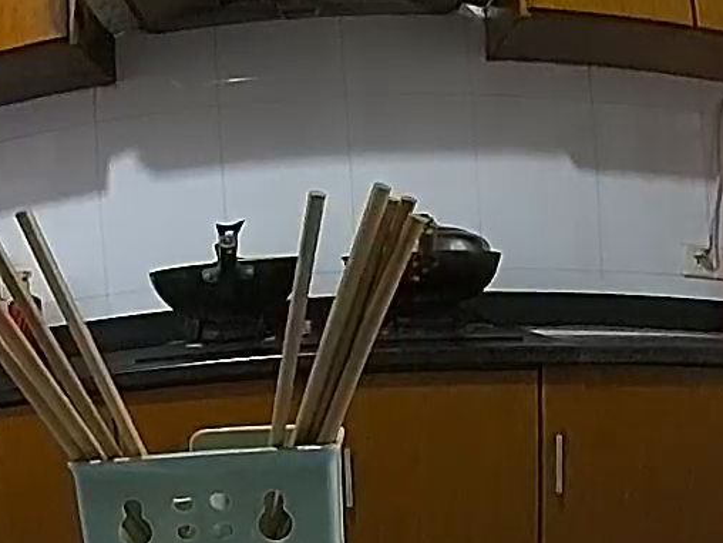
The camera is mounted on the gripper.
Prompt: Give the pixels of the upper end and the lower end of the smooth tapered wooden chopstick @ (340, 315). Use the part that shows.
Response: (384, 184) and (298, 447)

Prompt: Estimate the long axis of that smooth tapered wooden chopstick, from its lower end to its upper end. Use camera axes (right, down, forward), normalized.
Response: (0.29, -0.91, -0.31)

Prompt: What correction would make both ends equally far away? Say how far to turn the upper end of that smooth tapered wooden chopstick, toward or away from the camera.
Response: Turn it 22° away from the camera

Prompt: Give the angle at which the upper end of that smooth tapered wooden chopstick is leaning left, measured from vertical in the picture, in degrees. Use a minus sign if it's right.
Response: -18

